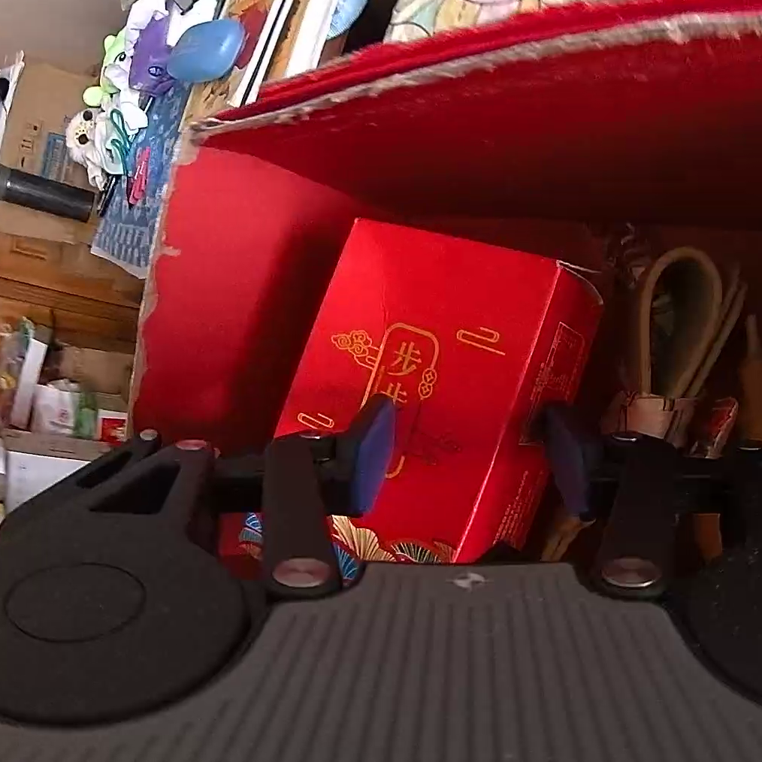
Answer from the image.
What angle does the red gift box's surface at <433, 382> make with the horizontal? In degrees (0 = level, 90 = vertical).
7 deg.
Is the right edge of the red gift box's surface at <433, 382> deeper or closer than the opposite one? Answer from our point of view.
Closer.
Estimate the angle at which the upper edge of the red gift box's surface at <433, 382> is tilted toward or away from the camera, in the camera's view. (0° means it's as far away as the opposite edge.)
Away from the camera by 7 deg.
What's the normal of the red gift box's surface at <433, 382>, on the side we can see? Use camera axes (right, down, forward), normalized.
[-0.60, -0.11, -0.79]
